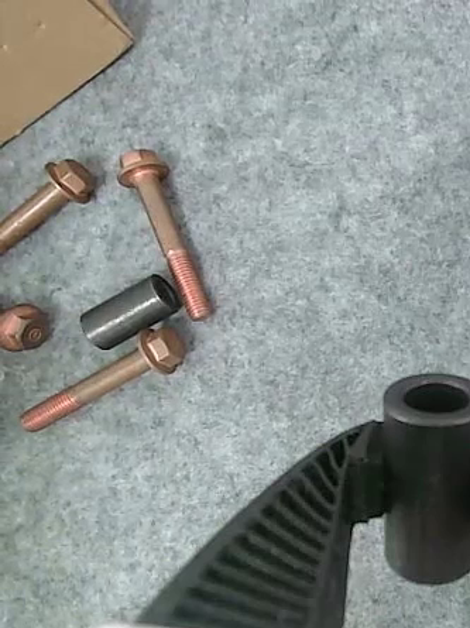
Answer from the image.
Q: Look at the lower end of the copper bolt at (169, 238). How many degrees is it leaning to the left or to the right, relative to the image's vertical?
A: 22 degrees right
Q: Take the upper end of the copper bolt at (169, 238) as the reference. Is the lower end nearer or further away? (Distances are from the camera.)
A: nearer
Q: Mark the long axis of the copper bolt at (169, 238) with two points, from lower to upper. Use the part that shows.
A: (202, 319) and (133, 150)
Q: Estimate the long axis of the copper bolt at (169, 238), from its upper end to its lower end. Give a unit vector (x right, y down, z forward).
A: x=0.35, y=0.91, z=-0.23
